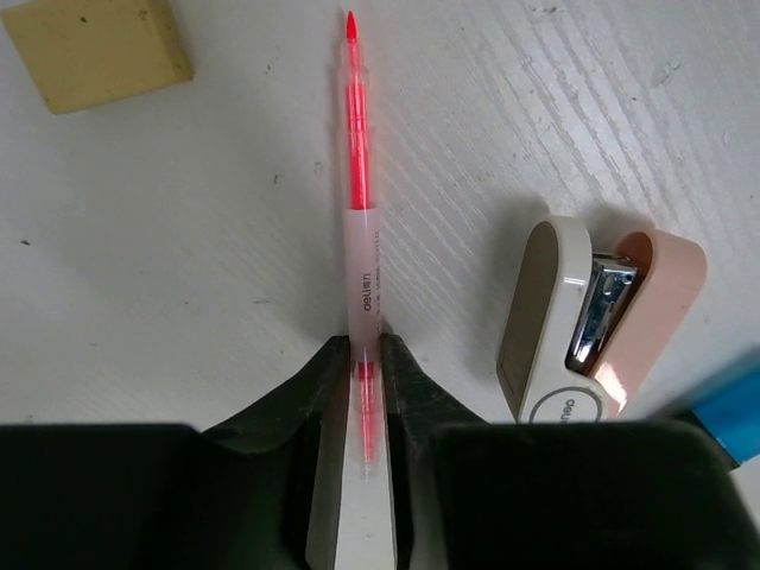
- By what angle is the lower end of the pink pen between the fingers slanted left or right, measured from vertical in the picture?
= right by 2 deg
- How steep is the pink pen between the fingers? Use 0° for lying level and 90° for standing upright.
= 2 deg
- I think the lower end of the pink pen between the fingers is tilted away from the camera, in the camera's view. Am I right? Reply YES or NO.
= YES
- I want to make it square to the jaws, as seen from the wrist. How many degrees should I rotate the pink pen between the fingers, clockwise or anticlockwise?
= 0 deg
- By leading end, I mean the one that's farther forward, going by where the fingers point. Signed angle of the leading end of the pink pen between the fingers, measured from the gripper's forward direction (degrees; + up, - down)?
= 63
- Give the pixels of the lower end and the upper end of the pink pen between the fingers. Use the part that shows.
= 368,462 and 353,12
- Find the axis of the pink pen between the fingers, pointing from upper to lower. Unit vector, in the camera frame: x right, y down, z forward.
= [0.02, 0.92, 0.39]
